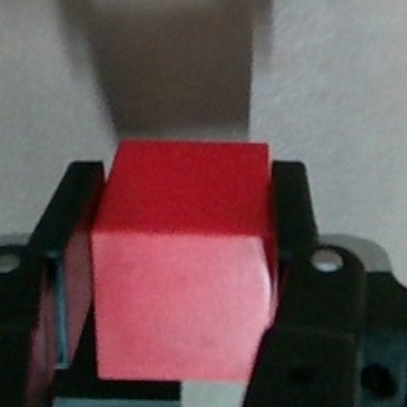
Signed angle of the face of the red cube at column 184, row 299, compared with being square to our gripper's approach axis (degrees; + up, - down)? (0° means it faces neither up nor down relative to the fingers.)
-7
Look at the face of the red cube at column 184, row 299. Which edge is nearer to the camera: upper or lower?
The upper edge.
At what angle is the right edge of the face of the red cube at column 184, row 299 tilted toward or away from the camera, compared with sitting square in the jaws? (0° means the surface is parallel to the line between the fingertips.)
4 degrees toward the camera.
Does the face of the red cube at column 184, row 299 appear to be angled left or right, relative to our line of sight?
Left.
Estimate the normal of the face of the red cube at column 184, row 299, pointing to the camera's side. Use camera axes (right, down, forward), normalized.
x=-0.10, y=0.50, z=-0.86
